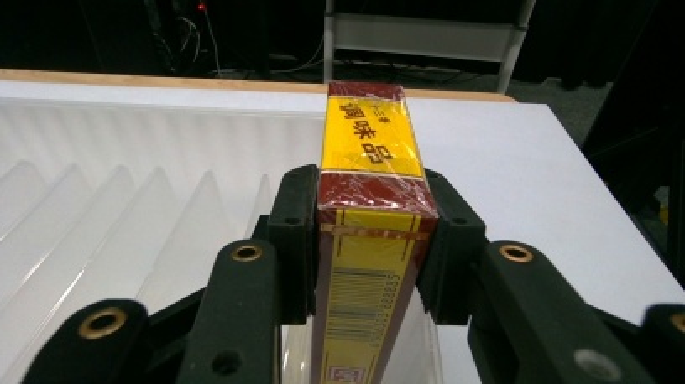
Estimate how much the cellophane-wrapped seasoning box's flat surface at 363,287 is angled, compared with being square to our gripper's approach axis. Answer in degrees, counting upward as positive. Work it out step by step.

Normal (right, down, forward): x=-0.01, y=0.59, z=-0.81
Fingers: x=-0.04, y=-0.33, z=0.94
Result: -17

